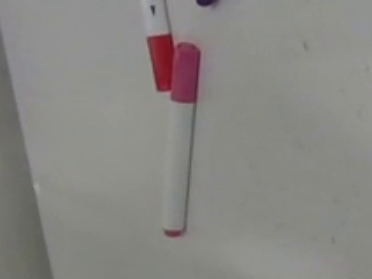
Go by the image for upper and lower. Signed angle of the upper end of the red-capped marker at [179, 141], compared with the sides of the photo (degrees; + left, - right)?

-5

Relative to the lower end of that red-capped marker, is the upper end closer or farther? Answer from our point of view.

closer

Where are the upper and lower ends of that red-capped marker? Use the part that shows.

[189, 43] and [171, 236]

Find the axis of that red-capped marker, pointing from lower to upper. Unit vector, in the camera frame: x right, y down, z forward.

[0.09, -0.83, -0.55]

